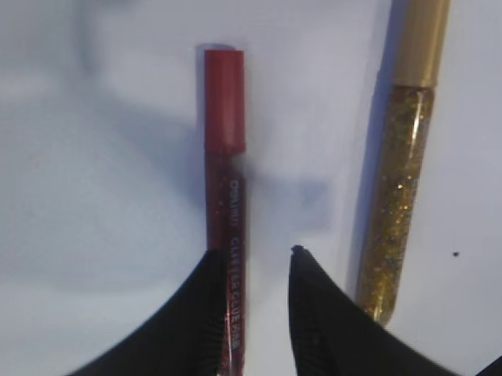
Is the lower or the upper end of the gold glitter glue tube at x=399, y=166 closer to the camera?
upper
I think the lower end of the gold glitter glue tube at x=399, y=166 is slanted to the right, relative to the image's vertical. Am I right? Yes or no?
no
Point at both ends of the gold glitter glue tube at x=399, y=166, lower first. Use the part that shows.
x=374, y=322 and x=428, y=0
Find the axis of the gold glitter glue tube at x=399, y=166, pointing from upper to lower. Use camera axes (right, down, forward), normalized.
(-0.06, 0.95, 0.30)
